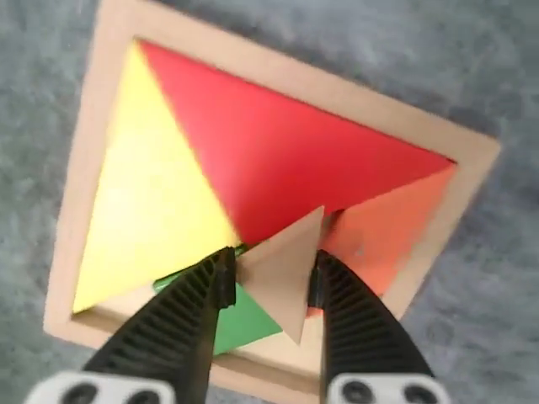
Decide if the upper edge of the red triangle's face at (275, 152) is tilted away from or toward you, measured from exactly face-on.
toward me
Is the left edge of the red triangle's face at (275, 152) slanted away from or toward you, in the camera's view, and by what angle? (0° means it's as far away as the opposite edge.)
away from me by 2°
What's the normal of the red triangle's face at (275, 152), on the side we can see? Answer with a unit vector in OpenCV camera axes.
[-0.05, 0.34, -0.94]
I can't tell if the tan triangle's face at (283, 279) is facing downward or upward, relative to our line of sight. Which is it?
downward
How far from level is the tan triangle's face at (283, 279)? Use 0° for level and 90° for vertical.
13°
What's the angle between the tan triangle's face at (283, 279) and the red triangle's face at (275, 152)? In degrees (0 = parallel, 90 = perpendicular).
13°
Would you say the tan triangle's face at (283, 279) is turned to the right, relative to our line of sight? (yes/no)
no
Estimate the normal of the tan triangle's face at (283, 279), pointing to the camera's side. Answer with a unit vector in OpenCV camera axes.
[-0.25, 0.26, -0.93]
